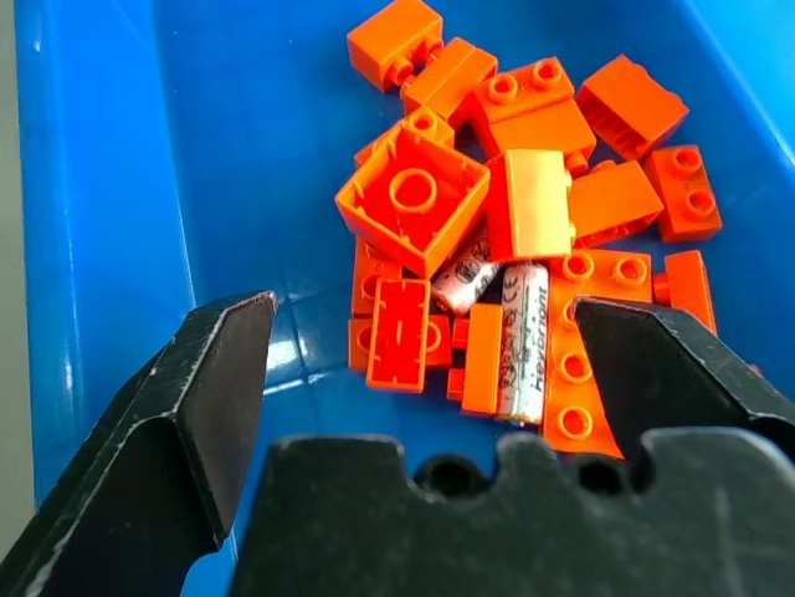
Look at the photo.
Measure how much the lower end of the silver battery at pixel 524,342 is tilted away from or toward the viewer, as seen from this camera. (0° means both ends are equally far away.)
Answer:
16° toward
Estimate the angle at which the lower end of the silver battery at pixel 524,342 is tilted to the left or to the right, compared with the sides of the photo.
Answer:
5° left
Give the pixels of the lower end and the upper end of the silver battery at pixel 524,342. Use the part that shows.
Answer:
518,423 and 531,263
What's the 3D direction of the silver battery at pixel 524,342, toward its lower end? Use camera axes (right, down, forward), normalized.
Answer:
x=-0.16, y=0.94, z=-0.32
